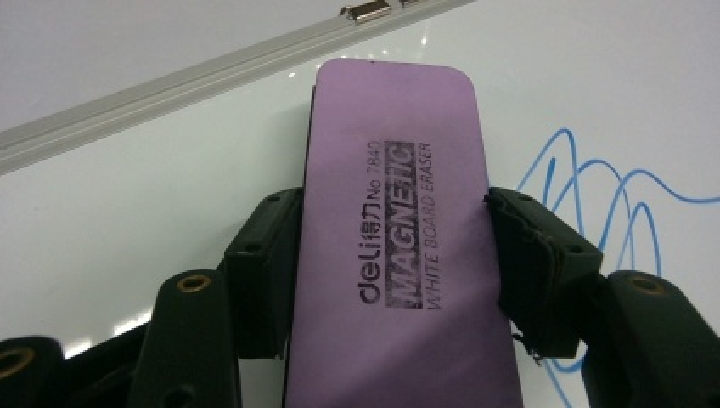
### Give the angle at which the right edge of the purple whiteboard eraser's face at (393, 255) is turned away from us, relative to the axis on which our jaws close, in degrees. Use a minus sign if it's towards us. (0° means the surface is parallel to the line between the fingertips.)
4

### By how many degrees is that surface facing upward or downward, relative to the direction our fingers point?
42 deg up

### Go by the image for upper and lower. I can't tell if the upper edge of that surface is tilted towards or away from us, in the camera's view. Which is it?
Away

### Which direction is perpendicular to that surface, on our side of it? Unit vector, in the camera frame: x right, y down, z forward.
x=0.06, y=-0.41, z=-0.91

